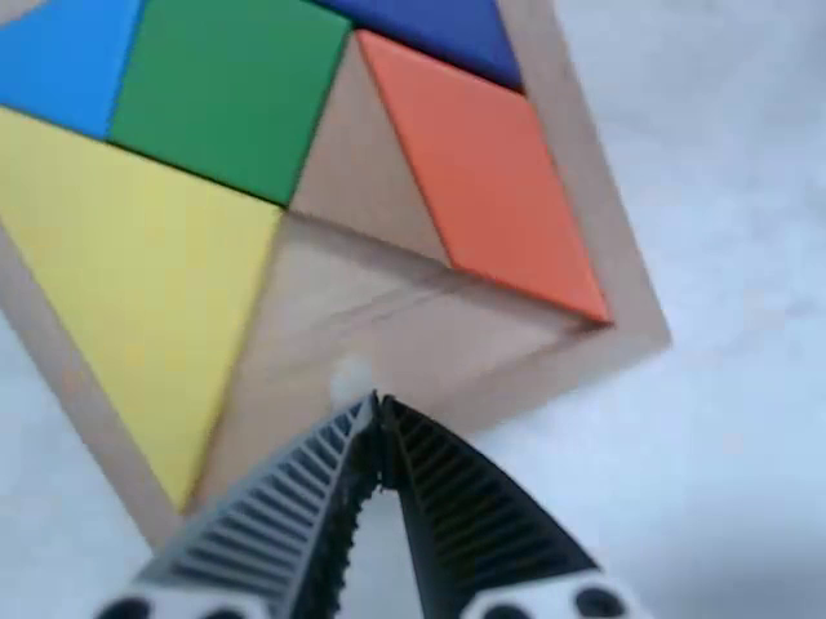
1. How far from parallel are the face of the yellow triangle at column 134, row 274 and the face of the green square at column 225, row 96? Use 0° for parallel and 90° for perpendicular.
1°
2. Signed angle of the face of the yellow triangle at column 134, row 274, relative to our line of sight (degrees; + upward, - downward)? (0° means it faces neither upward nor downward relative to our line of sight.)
-11
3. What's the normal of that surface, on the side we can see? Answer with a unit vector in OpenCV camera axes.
(0.01, 0.23, -0.97)
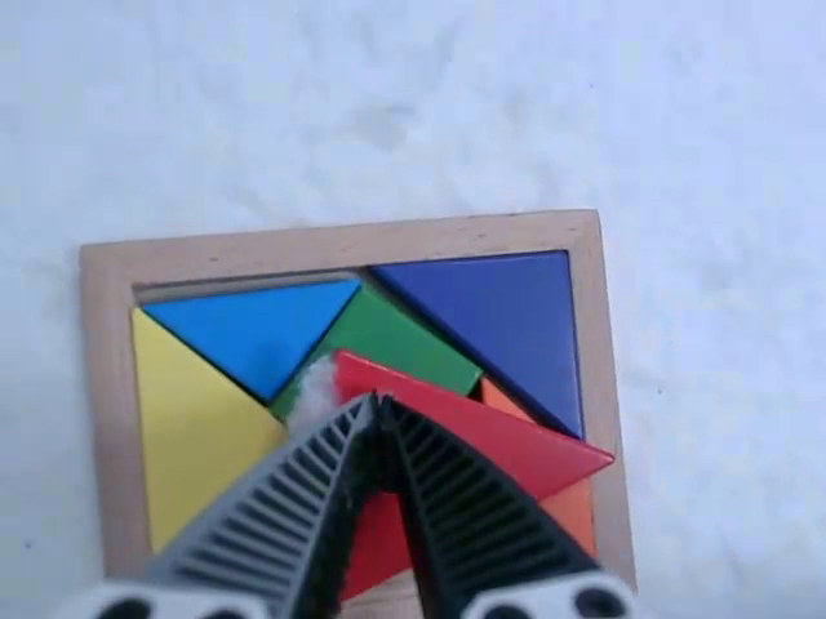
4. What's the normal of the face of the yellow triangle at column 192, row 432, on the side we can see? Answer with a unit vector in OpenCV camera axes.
(0.11, -0.07, -0.99)
